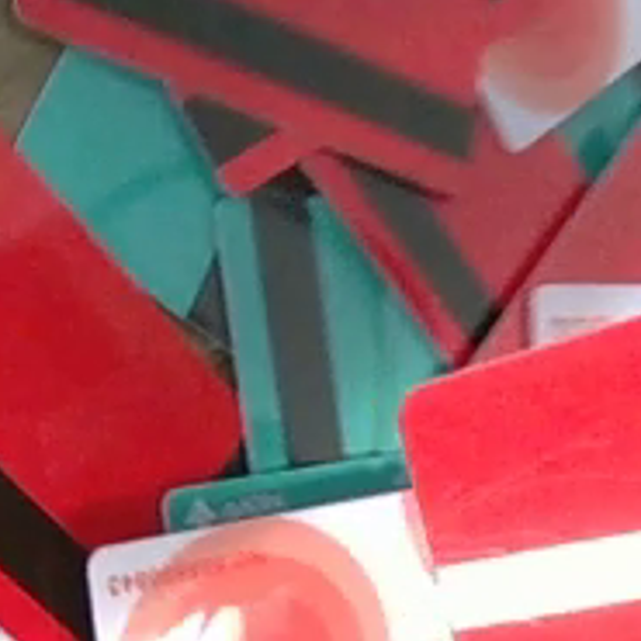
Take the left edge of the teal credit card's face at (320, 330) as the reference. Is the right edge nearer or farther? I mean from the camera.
Farther
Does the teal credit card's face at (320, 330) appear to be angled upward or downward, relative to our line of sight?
Upward
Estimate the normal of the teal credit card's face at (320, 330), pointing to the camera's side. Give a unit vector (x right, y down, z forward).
x=0.60, y=-0.14, z=-0.79
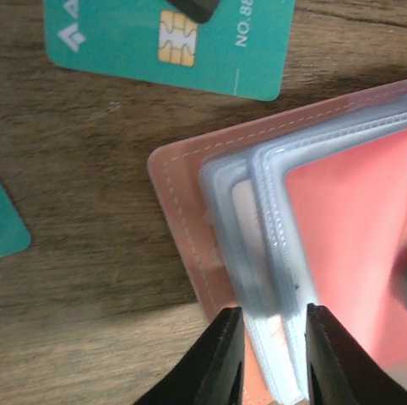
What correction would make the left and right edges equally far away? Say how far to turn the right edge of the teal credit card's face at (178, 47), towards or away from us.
Turn it 6° towards us
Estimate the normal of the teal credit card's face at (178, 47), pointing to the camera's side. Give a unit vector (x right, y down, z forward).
x=0.16, y=0.35, z=-0.92
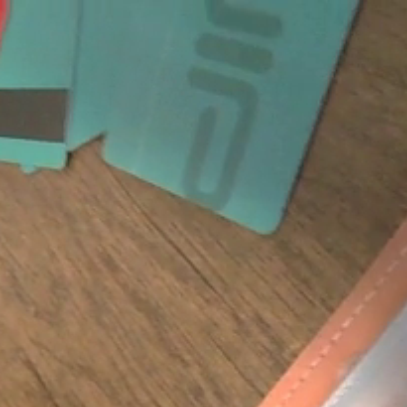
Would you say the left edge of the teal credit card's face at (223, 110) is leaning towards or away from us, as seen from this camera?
Away from us
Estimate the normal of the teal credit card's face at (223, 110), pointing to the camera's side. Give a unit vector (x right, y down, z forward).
x=-0.68, y=-0.06, z=-0.73
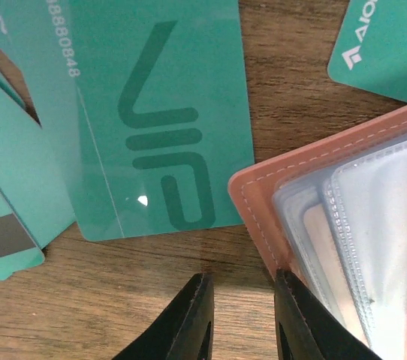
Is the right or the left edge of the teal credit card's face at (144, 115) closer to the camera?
The right edge
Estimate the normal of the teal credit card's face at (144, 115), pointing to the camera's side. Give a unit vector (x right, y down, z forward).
x=-0.12, y=0.35, z=-0.93
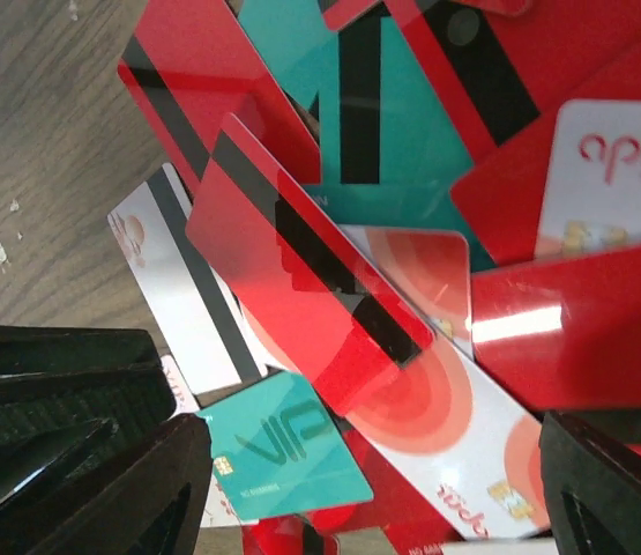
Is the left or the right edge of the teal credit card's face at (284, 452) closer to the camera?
The right edge
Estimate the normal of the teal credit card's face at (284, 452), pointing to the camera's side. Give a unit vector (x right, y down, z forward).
x=-0.58, y=0.28, z=-0.76
